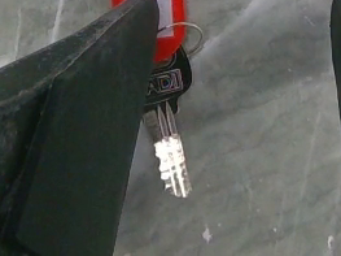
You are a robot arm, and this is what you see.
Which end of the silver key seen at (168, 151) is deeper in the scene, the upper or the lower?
lower
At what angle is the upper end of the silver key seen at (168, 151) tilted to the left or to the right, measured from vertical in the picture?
16 deg left
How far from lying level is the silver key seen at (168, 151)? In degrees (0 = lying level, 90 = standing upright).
1 deg
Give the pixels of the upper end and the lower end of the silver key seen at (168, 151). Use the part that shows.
(155, 106) and (182, 198)
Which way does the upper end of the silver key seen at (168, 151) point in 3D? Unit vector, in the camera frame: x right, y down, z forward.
[-0.28, -0.88, -0.37]
